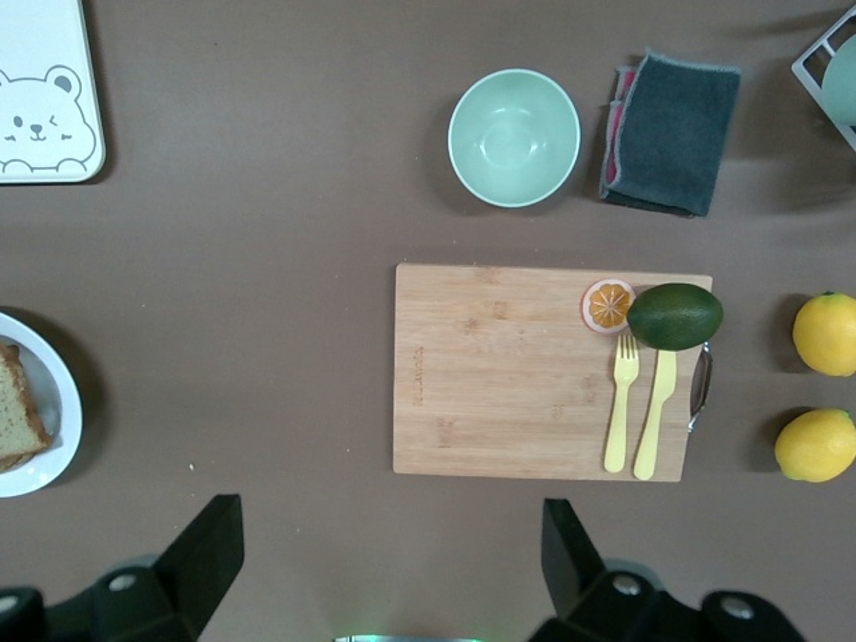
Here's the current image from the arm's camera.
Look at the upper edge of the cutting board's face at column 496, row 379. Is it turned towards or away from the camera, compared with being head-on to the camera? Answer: Towards.
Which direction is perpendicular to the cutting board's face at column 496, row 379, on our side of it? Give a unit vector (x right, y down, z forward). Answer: (-0.02, 0.22, -0.97)
